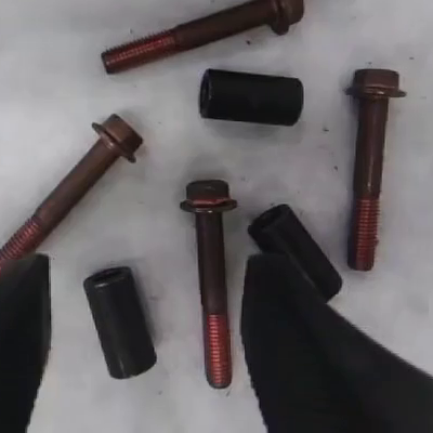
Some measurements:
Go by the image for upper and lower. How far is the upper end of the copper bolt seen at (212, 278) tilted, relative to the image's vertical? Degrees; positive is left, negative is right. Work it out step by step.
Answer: Ends: upper (206, 180); lower (219, 388)
Result: 4
